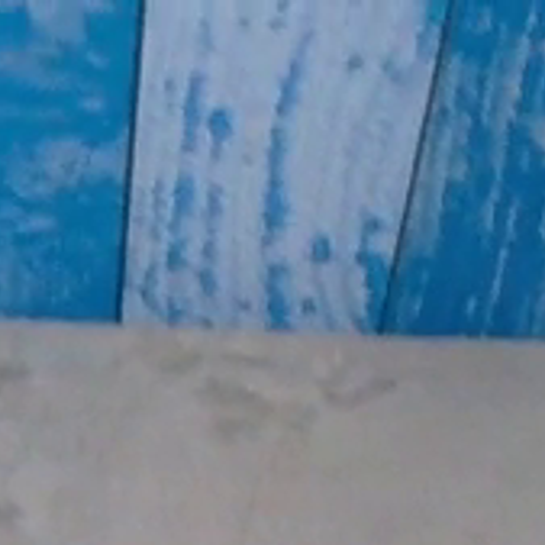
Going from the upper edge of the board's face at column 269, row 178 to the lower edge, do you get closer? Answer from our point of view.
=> No
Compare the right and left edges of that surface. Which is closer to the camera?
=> Left
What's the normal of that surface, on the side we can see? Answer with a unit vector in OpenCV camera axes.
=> x=0.16, y=0.36, z=-0.92
